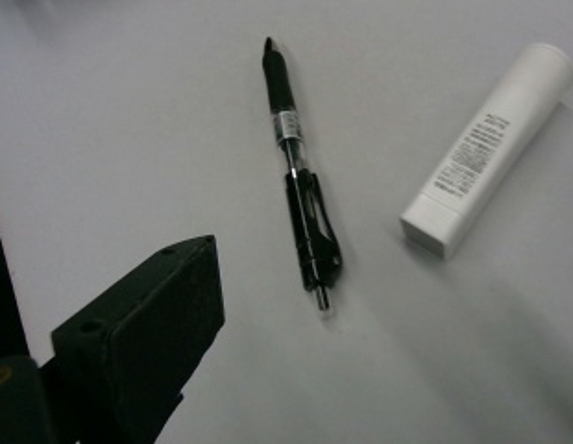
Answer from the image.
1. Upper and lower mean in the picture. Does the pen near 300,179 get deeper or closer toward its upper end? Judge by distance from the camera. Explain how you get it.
Ends: upper 266,38; lower 332,308
Axis, lower to upper (right, down, forward): [-0.18, -0.85, 0.49]
Result: Deeper
